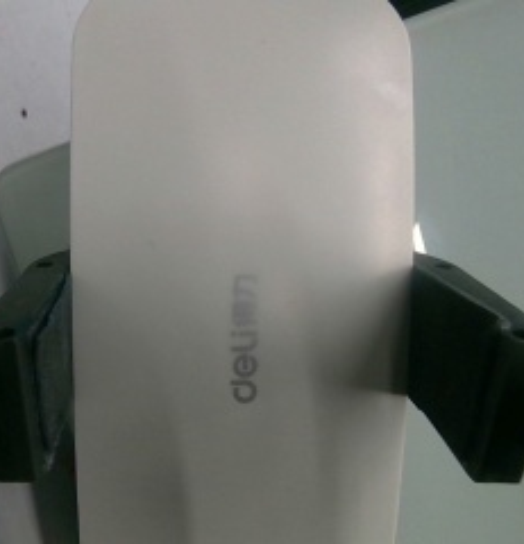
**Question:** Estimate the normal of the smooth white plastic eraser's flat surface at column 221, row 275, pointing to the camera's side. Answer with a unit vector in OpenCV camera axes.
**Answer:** [0.16, 0.07, -0.98]

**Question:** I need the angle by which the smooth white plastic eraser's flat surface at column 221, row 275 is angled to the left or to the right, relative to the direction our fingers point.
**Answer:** 2 degrees to the right

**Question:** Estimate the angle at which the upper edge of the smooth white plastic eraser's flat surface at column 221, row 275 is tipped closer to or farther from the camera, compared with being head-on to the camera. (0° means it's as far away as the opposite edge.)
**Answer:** 5 degrees closer to the camera

